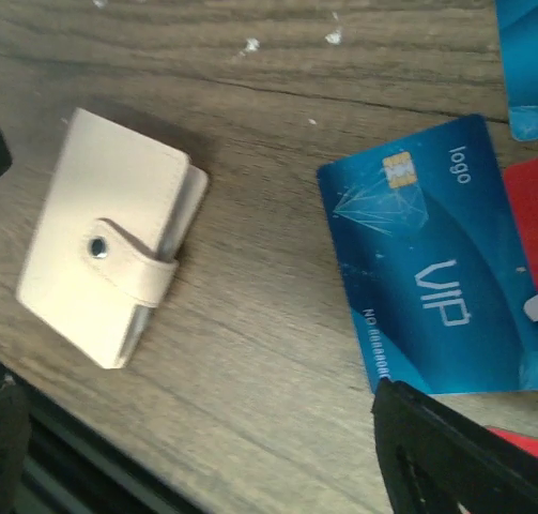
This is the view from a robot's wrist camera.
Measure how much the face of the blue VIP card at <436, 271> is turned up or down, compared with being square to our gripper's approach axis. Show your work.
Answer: Normal (right, down, forward): [-0.37, 0.02, -0.93]
Fingers: [-0.15, -0.42, 0.89]
Result: up by 24°
